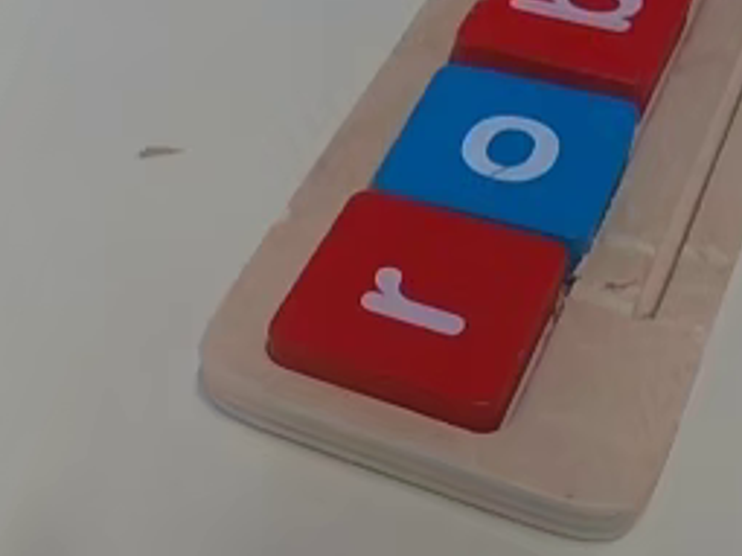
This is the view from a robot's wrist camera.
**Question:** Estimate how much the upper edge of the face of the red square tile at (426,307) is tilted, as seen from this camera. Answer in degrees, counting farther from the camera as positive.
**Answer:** 43

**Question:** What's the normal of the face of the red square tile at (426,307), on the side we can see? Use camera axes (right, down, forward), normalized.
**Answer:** [0.02, -0.70, -0.72]

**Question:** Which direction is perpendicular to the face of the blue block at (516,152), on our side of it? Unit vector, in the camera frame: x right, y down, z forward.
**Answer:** [0.02, -0.72, -0.69]

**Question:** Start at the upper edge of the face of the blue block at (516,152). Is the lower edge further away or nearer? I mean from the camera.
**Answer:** Nearer.

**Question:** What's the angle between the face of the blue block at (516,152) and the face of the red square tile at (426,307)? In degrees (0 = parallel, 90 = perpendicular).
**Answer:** 2 deg.

